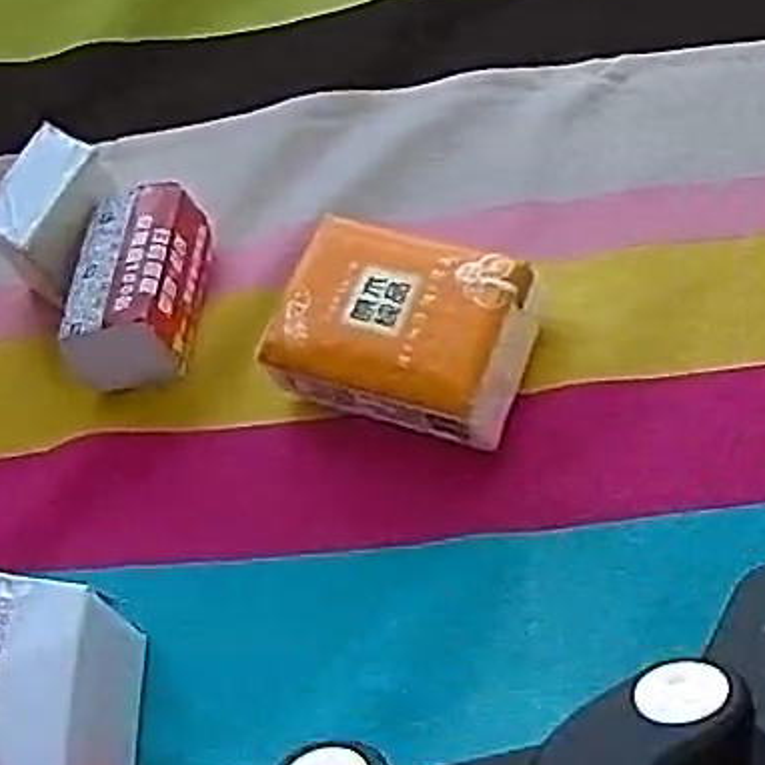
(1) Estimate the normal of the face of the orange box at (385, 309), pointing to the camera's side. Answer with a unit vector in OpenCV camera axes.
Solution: (-0.35, -0.48, -0.80)
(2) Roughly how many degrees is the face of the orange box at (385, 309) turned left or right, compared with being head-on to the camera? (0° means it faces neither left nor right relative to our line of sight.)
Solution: Left by 23°
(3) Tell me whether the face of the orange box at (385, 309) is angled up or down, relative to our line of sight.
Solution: Up
